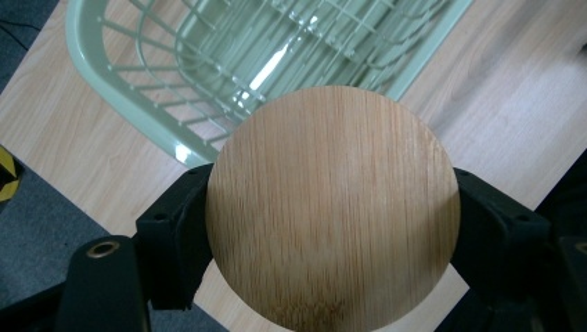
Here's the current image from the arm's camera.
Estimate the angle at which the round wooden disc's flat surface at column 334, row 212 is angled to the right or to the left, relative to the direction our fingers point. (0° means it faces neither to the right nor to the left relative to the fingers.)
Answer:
To the left by 3 degrees.
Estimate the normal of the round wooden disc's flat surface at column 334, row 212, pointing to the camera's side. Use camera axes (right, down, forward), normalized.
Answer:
[-0.05, 0.05, -1.00]
